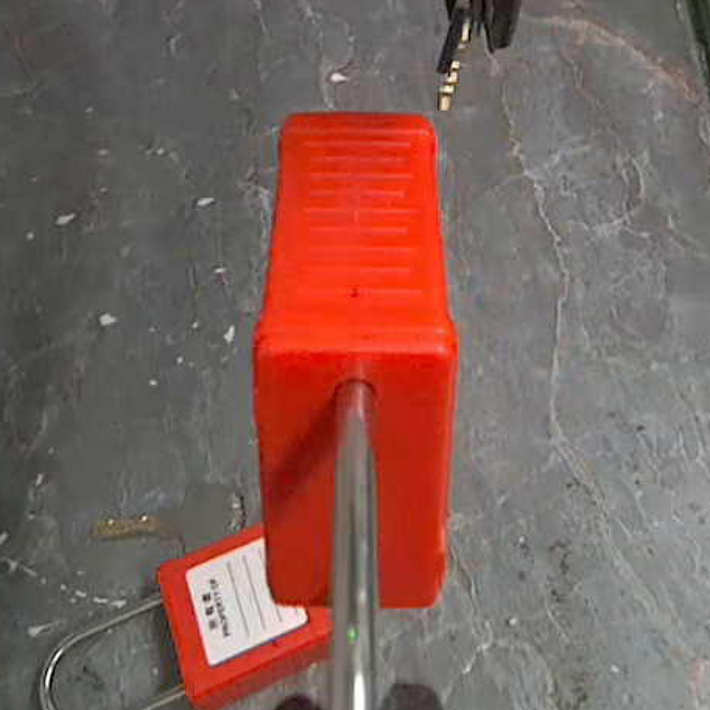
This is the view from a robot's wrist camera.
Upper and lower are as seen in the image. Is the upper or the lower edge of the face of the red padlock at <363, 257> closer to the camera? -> the lower edge
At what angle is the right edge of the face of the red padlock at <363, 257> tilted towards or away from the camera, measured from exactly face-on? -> away from the camera by 1°
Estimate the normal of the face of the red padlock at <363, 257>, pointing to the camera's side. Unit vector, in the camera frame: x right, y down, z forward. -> (0.00, -0.75, -0.66)
